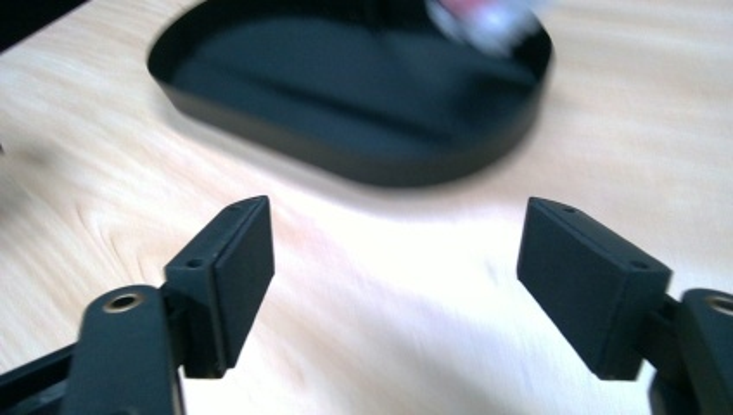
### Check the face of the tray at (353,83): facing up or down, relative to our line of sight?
Up

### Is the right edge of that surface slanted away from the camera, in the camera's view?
No

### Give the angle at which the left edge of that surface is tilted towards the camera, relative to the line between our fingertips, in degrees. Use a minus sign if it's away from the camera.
-11

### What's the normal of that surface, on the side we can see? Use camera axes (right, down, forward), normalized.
(-0.19, -0.56, -0.81)

